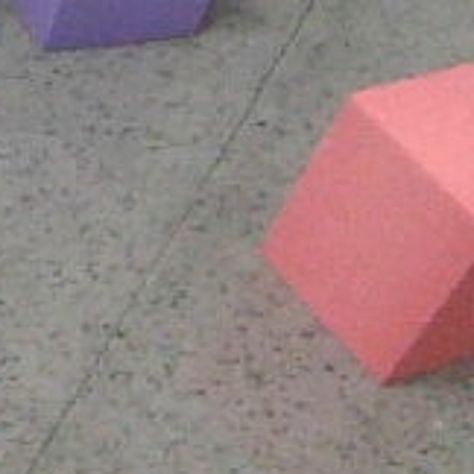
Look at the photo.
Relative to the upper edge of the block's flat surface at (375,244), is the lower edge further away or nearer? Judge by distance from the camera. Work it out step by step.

Normal (right, down, forward): x=-0.74, y=0.18, z=-0.64
Result: further away

